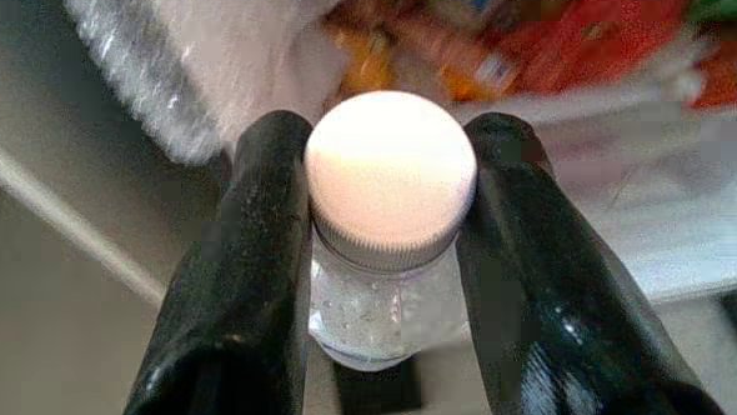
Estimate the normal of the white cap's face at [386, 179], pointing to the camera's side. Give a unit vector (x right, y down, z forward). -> (-0.01, -0.31, -0.95)
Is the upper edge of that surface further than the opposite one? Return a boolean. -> true
